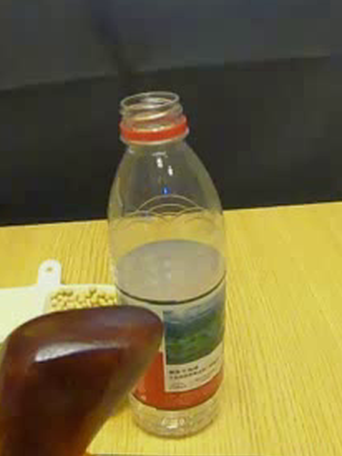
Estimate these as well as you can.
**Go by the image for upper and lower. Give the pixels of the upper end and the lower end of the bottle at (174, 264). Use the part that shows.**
(144, 93) and (190, 436)

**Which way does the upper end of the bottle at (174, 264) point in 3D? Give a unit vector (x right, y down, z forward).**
x=-0.13, y=-0.93, z=-0.35

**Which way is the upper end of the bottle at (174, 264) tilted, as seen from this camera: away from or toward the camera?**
toward the camera

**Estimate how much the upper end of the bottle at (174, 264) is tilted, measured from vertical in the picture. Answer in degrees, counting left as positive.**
8

